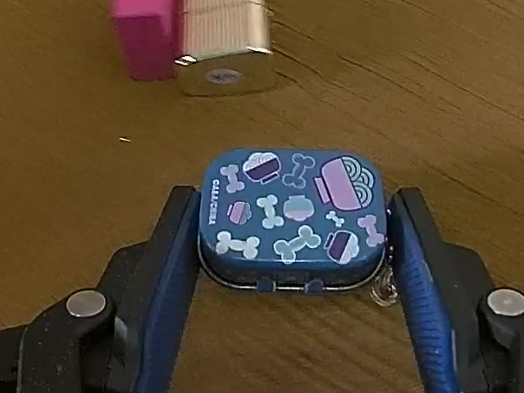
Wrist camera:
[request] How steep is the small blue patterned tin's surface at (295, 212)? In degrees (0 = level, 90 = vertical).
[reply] 1°.
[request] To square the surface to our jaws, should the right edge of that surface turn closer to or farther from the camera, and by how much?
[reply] Turn it farther from the camera by 2°.
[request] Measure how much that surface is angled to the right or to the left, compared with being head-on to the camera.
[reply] Left by 3°.
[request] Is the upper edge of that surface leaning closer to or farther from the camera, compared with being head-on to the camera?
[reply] Farther.
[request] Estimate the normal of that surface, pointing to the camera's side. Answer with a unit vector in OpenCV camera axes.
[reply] (-0.10, -0.40, -0.91)
